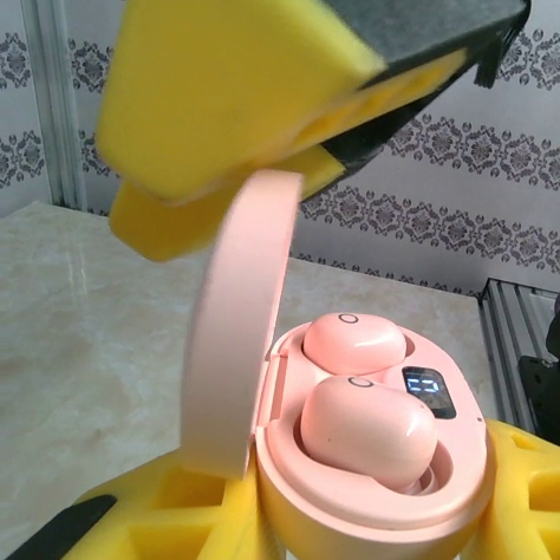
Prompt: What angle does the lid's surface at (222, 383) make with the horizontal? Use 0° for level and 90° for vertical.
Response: 81 degrees.

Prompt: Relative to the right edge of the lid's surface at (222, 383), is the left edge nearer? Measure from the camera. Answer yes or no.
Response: No.

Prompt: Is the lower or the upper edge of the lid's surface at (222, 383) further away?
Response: The lower edge.

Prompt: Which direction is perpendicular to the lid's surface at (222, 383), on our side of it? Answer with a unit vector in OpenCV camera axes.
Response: x=-0.11, y=0.36, z=-0.93

